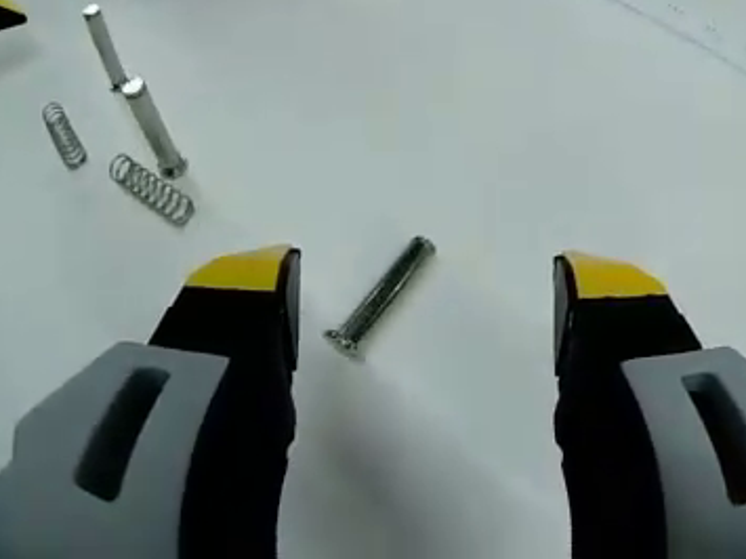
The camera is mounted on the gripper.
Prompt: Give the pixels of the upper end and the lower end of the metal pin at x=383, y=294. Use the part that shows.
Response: x=427, y=238 and x=338, y=349

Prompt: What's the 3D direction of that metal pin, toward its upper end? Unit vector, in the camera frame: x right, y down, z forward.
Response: [0.60, -0.76, 0.27]

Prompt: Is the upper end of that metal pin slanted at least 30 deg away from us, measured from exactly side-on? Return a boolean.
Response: false

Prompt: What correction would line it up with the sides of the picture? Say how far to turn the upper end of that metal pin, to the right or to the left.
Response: turn it 39 deg to the left

